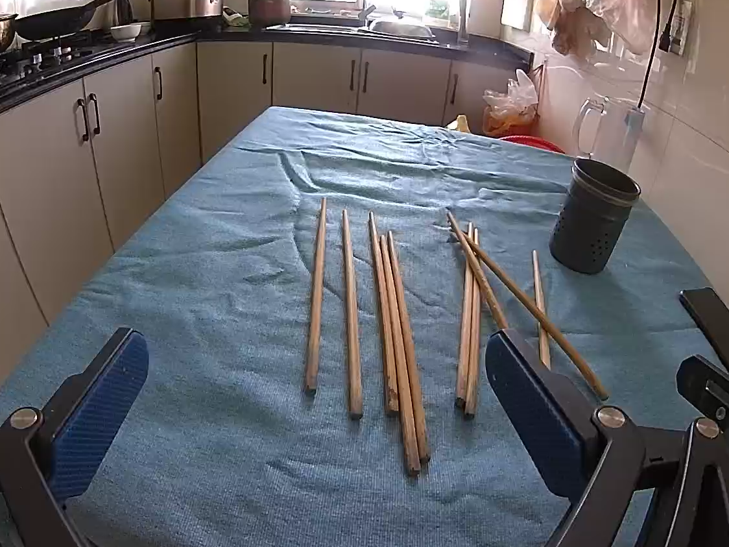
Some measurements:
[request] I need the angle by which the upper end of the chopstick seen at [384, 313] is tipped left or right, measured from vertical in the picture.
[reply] 6 degrees left
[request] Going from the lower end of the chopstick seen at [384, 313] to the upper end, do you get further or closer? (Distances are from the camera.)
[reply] further
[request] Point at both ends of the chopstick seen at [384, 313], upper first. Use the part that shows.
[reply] [372, 212] and [393, 413]
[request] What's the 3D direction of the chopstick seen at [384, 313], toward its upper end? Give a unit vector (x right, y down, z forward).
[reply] x=-0.04, y=-0.62, z=0.78
